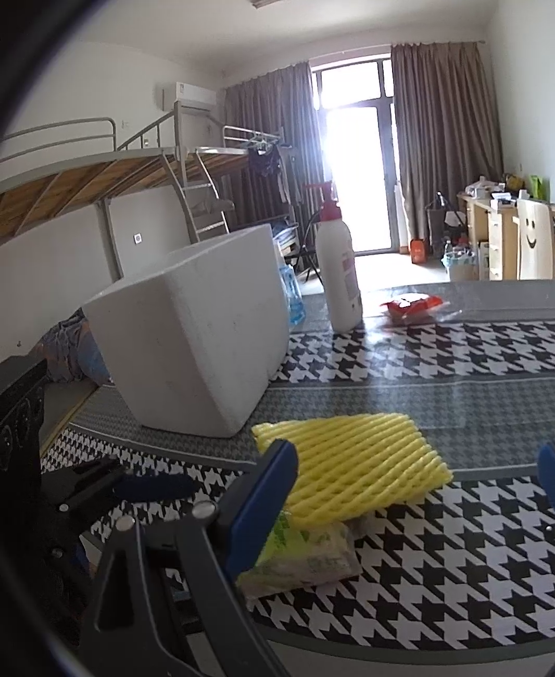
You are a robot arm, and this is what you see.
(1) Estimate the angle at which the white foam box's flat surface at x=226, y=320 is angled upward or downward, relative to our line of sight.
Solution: 5° upward
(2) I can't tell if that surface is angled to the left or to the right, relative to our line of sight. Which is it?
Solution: to the right
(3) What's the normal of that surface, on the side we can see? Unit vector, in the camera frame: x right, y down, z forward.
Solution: (0.87, -0.03, -0.49)
